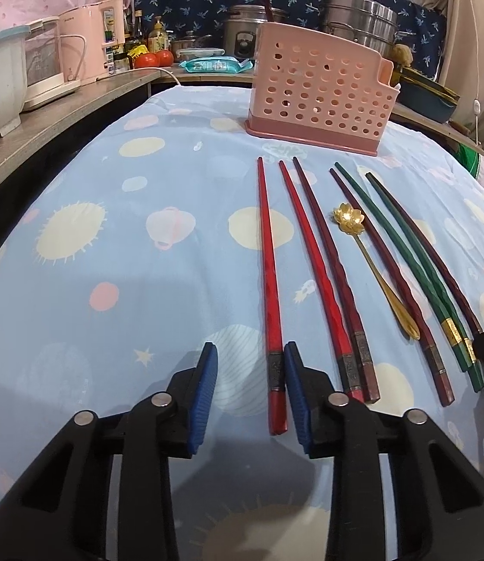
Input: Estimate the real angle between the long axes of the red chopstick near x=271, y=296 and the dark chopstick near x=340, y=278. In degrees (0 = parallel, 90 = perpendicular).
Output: 3°
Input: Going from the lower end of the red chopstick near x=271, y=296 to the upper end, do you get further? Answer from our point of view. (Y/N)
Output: Y
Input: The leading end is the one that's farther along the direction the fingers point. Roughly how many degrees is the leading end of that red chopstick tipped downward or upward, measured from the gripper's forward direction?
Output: upward by 37°
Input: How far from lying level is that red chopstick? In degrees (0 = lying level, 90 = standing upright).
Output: 1°
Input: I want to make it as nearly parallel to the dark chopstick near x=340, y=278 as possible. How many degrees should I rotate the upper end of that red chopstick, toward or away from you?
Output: turn it toward me by 1°
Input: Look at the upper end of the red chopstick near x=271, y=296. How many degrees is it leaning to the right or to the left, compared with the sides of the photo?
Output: to the left by 4°
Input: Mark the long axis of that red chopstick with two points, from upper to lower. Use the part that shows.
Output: x=259, y=157 and x=278, y=434
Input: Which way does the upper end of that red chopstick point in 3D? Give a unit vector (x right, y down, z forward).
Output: [0.01, -0.80, 0.61]
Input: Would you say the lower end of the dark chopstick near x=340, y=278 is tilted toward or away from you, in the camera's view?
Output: toward me
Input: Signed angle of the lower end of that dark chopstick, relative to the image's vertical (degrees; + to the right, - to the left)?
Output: 18
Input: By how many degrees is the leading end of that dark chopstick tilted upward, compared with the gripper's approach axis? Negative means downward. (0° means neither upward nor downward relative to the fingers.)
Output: 38
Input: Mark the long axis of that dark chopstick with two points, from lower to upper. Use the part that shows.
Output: x=373, y=402 and x=293, y=157
